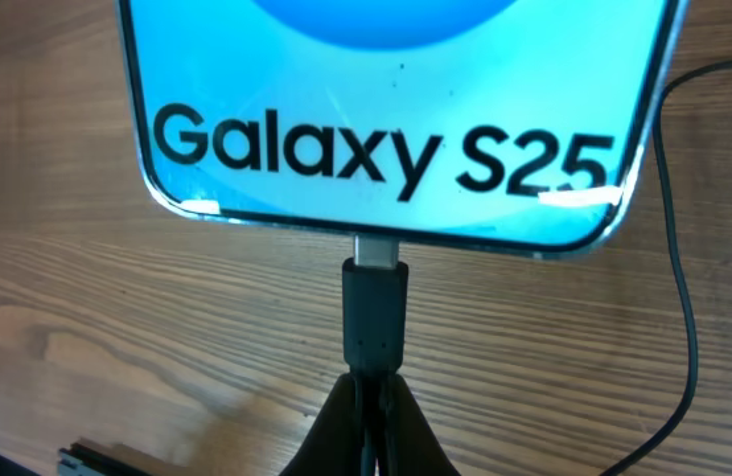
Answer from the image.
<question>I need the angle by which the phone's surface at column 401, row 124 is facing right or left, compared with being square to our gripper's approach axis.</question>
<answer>left by 10 degrees</answer>
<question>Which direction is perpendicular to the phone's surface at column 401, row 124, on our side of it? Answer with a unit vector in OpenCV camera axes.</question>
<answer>[-0.19, 0.33, -0.93]</answer>
